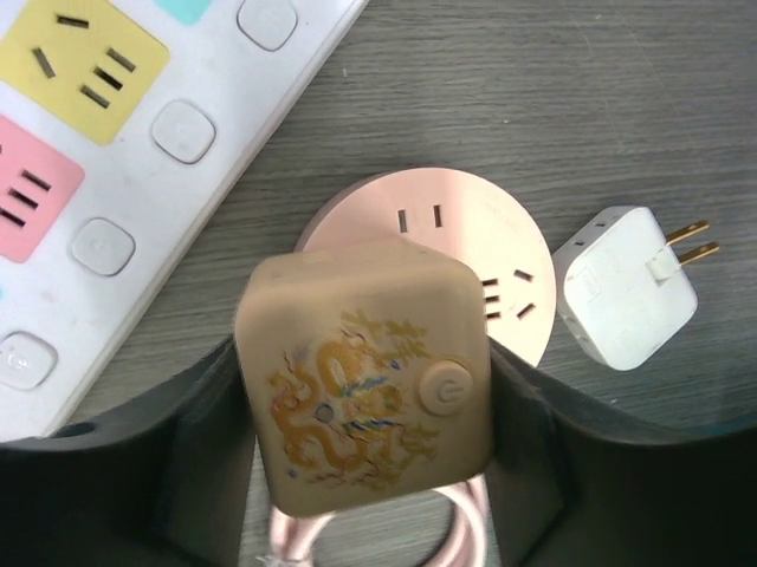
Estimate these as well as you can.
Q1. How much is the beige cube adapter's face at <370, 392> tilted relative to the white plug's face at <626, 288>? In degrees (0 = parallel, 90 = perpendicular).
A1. 6 deg.

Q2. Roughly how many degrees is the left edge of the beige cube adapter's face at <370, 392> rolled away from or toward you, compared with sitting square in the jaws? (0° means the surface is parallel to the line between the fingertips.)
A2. Toward me by 8 deg.

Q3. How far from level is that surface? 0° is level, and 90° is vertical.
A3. 5 deg.

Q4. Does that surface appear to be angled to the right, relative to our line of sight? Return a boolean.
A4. True

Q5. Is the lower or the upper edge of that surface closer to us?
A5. The upper edge.

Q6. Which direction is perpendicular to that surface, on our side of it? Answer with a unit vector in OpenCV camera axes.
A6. (0.15, 0.16, -0.98)

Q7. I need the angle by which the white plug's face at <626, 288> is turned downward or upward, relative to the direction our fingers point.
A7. Upward by 40 deg.

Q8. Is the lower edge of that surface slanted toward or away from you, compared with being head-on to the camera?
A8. Away from me.

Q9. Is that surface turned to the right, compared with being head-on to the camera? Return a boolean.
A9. True

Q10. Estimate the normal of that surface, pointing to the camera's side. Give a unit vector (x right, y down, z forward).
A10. (0.24, 0.17, -0.96)

